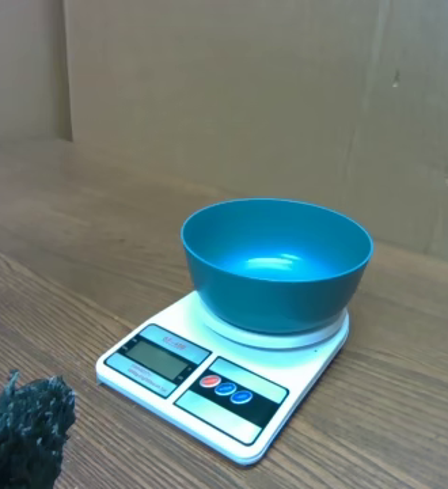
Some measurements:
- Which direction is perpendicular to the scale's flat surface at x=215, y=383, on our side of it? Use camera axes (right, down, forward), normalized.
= [-0.03, -0.86, -0.52]
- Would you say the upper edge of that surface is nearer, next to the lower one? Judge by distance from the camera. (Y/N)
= N
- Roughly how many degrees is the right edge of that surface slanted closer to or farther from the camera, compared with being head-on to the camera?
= Closer by 4°.
